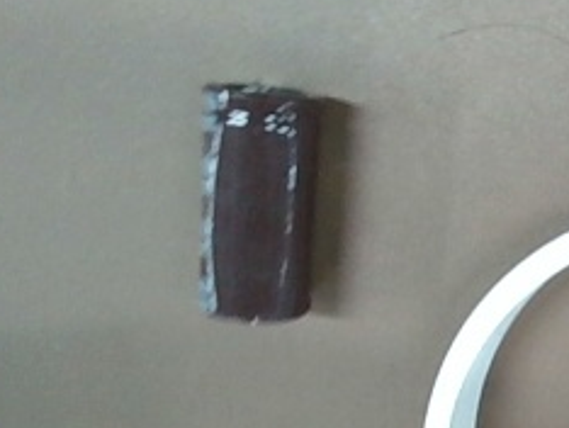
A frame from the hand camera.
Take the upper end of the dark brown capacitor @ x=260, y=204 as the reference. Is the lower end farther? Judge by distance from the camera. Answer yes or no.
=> Yes.
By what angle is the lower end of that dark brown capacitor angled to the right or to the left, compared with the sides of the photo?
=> 1 degree left.
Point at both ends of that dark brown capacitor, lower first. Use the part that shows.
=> x=259, y=320 and x=262, y=86
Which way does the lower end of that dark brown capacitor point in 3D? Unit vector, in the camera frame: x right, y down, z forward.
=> [-0.04, 0.99, 0.16]
